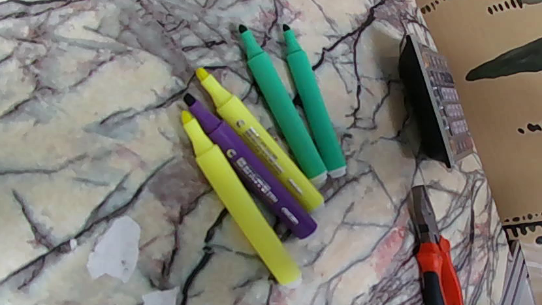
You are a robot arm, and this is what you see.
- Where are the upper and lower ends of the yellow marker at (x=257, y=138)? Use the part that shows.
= (x=197, y=69) and (x=319, y=207)
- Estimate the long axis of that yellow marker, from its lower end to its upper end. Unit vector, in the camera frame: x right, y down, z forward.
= x=-0.64, y=-0.71, z=-0.28
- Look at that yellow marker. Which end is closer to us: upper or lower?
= upper
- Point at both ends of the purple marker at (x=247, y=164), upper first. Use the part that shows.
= (x=186, y=94) and (x=310, y=234)
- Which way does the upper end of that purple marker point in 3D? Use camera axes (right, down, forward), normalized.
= x=-0.62, y=-0.72, z=-0.30
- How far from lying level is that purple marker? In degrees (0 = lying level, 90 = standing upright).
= 1 deg
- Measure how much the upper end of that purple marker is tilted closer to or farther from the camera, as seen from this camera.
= 17 deg closer
